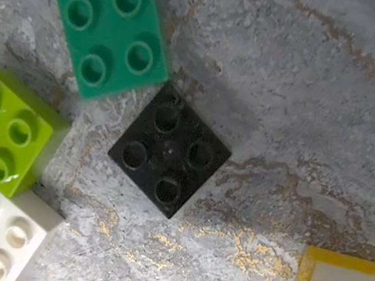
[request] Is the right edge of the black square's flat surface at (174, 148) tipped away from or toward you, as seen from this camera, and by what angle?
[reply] 7 deg toward.
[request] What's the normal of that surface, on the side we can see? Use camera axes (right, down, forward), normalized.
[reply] (-0.09, 0.03, -1.00)
